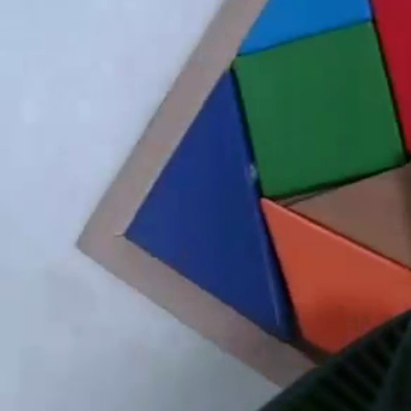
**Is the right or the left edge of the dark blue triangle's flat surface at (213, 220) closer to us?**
the right edge

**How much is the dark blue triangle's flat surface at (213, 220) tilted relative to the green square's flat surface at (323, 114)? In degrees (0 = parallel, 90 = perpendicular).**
2 degrees

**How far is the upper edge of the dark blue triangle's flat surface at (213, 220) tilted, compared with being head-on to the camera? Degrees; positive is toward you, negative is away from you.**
-3

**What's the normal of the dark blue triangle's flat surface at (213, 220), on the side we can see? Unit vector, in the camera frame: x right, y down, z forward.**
(-0.50, -0.06, -0.87)

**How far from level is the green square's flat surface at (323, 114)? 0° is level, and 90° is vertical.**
1 degree

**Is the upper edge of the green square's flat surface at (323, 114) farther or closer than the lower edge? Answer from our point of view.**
farther

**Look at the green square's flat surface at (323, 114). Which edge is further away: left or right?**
the left edge

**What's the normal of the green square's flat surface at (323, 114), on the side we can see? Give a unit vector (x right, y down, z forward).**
(-0.46, -0.08, -0.88)

